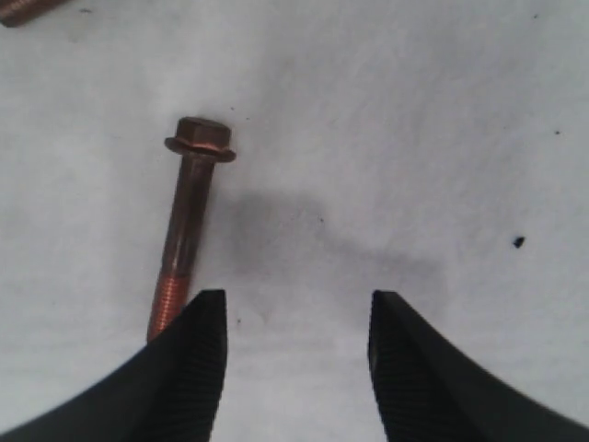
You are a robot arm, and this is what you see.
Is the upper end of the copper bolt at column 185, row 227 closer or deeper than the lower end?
closer
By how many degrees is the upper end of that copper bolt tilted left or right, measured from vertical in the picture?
right by 11°
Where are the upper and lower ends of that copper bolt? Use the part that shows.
column 206, row 119 and column 162, row 342
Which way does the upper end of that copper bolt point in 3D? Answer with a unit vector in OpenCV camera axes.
[0.24, -0.93, -0.28]
